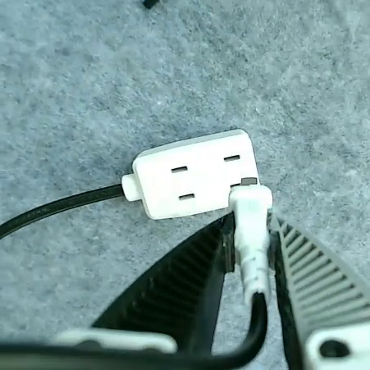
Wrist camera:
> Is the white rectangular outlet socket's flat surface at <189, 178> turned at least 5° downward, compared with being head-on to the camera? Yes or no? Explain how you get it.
Normal (right, down, forward): (-0.06, 0.30, -0.95)
Result: Yes.
